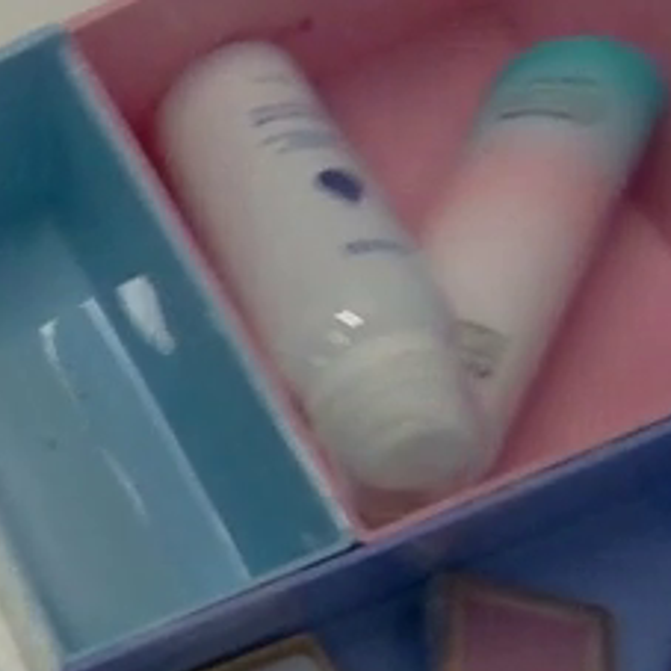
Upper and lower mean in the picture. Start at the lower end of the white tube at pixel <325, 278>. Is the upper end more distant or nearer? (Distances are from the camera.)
More distant
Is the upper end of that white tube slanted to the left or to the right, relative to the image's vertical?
Left
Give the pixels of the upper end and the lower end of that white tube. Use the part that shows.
<200, 61> and <446, 492>
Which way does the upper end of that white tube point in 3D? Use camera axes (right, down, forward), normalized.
x=-0.38, y=-0.67, z=0.63
